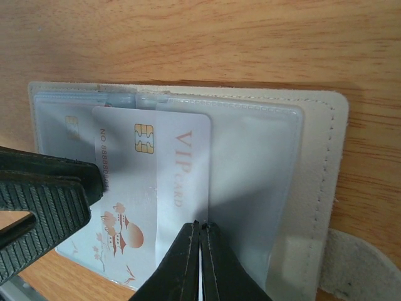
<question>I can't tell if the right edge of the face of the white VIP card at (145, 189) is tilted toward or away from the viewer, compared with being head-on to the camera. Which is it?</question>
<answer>toward</answer>
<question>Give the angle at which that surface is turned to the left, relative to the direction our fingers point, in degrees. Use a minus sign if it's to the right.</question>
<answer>25</answer>
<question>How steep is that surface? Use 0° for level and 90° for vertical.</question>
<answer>6 deg</answer>
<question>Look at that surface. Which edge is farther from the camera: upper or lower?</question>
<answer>lower</answer>
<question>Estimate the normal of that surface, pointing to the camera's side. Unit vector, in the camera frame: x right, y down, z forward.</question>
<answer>(-0.42, 0.21, -0.88)</answer>
